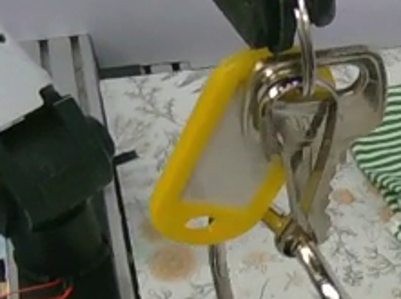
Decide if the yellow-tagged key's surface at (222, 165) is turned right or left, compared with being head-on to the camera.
right
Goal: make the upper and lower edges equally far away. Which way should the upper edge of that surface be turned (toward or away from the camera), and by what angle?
turn it away from the camera by 39 deg
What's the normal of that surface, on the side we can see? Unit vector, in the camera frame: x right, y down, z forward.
x=0.13, y=0.60, z=-0.79
